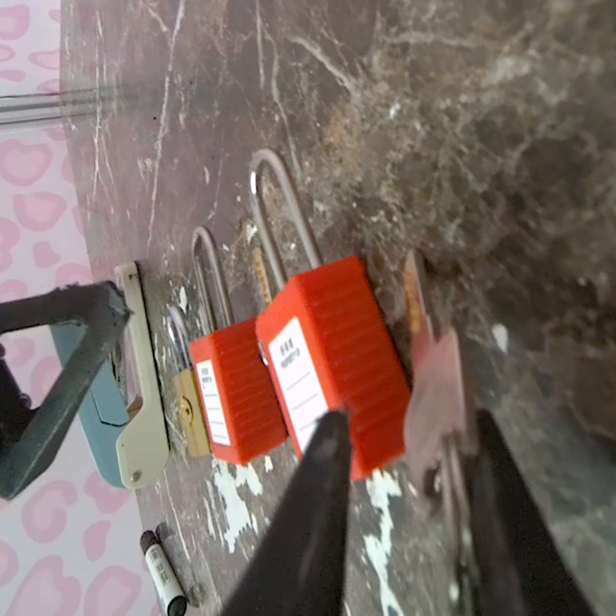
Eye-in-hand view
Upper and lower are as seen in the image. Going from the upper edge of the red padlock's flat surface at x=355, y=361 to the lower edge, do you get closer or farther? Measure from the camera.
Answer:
Closer.
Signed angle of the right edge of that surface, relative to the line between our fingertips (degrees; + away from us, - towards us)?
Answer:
23
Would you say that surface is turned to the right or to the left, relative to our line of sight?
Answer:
Right.
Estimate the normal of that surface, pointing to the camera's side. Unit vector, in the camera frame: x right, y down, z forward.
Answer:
x=0.26, y=-0.28, z=-0.92
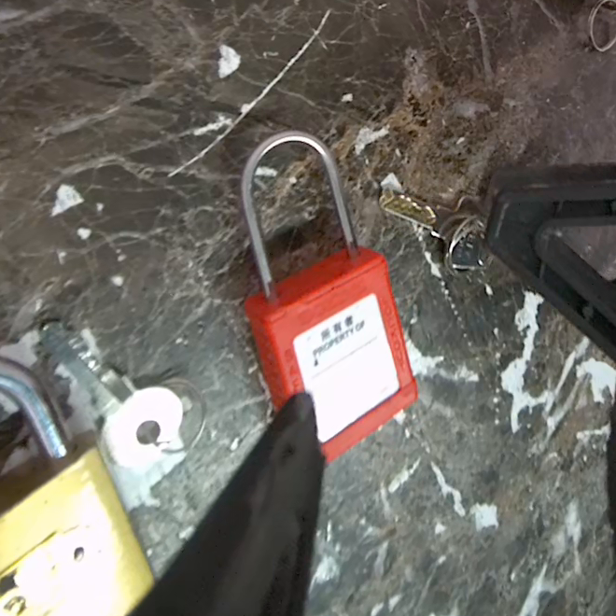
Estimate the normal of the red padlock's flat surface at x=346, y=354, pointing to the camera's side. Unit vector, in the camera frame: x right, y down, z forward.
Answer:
x=0.39, y=0.24, z=-0.89
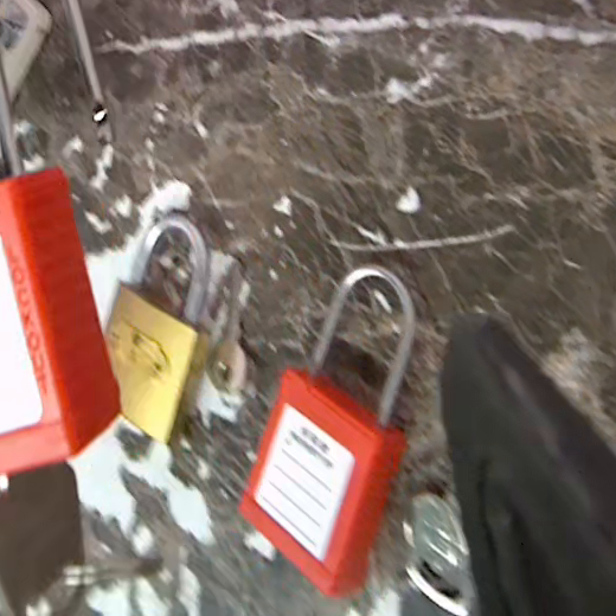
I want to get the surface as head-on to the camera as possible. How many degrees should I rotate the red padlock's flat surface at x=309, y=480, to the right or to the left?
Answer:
Turn it 31 deg right.
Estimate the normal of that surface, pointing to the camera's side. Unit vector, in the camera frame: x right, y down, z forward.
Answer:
x=-0.51, y=-0.07, z=-0.86
